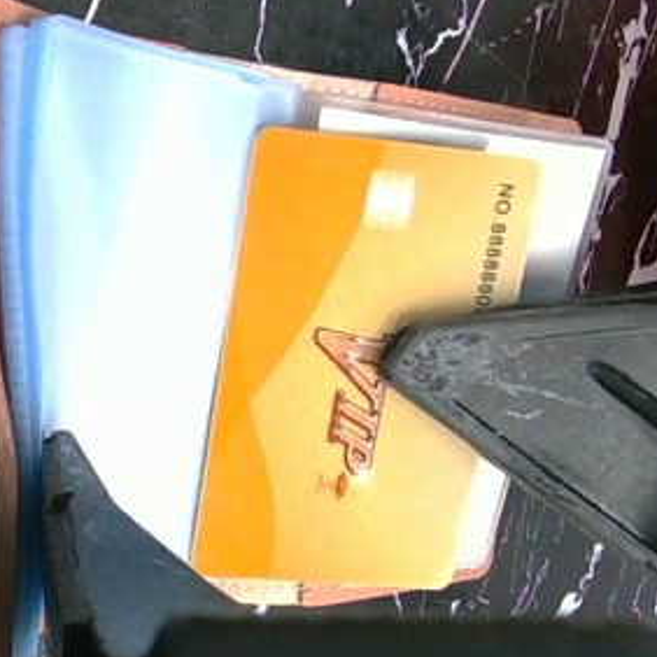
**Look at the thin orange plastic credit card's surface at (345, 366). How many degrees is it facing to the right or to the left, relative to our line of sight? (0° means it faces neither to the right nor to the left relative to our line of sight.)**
Right by 21°

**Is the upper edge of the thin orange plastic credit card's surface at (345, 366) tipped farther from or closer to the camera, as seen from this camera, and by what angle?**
Closer by 13°

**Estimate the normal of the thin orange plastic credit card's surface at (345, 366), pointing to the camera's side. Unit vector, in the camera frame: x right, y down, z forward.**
x=0.34, y=0.17, z=-0.93

